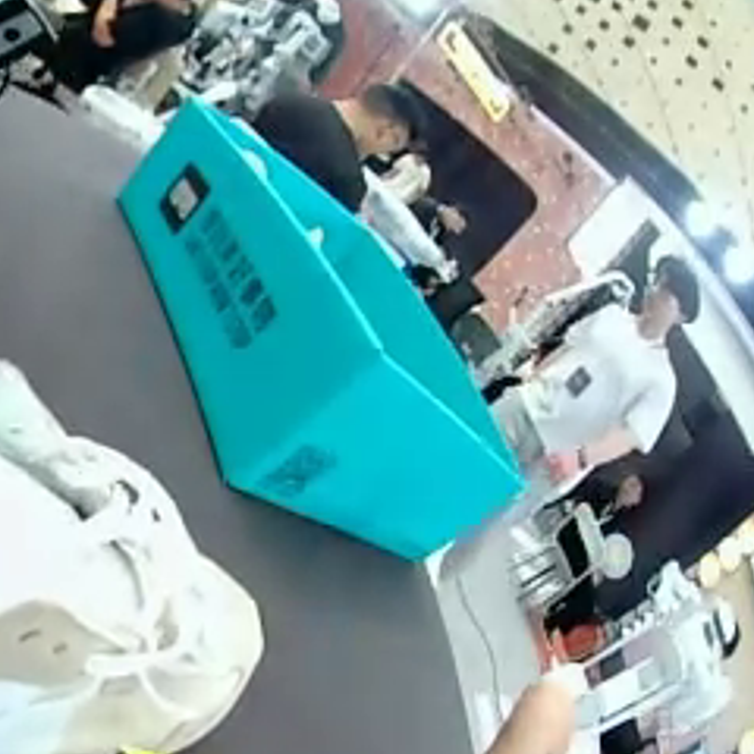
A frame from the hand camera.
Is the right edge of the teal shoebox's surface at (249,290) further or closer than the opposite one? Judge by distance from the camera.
Closer.
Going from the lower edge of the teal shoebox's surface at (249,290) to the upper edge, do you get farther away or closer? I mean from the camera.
Farther away.
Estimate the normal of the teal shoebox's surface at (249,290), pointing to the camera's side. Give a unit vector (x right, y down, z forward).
(-0.49, -0.35, -0.80)
